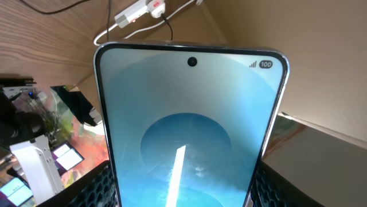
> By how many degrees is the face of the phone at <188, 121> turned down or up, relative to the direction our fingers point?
up by 2°
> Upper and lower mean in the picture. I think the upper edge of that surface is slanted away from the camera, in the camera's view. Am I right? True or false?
false
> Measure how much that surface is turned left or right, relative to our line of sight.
right by 1°
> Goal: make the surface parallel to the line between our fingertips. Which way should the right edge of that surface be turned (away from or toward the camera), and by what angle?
0°
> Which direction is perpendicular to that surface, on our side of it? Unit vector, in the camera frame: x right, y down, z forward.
x=-0.01, y=0.41, z=-0.91
